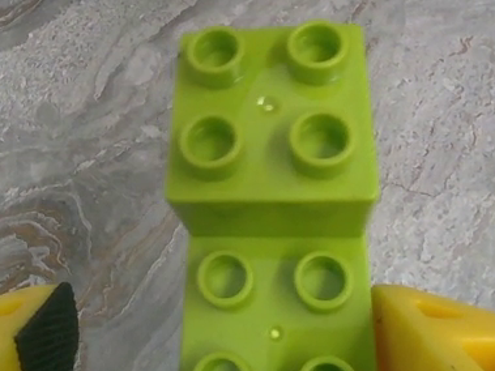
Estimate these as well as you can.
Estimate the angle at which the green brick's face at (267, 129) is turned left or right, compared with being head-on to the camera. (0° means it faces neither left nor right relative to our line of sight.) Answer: 3 degrees left
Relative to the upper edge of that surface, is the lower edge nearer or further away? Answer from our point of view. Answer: Nearer
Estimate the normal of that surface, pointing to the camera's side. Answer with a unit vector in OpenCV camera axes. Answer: x=-0.08, y=-0.30, z=-0.95
